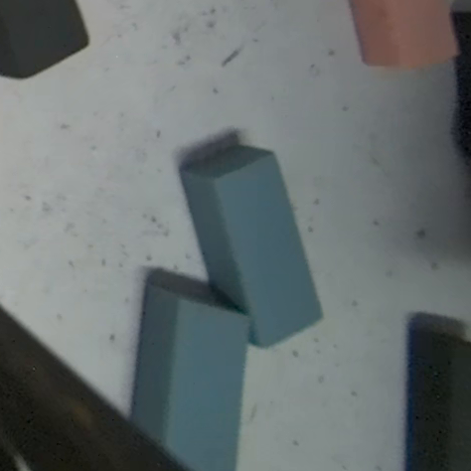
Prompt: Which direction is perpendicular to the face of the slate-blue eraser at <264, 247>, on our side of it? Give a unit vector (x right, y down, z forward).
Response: (0.80, 0.19, -0.57)

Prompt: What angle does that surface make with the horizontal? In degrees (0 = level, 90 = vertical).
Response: 1°

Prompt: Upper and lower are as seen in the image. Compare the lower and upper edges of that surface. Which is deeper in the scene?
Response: lower

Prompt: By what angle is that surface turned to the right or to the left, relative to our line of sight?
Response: 56° right

